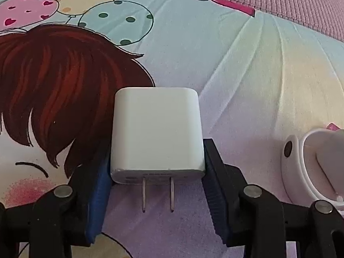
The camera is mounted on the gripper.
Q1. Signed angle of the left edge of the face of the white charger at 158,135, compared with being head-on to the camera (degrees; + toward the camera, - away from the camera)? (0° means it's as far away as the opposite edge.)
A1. 5

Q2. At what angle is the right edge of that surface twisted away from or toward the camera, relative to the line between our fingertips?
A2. 3 degrees away from the camera

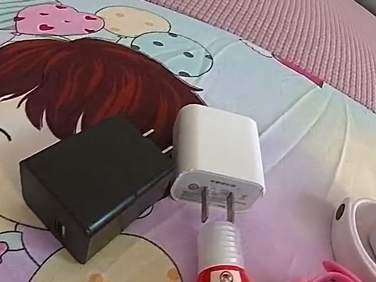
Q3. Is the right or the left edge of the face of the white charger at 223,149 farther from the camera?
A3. the right edge

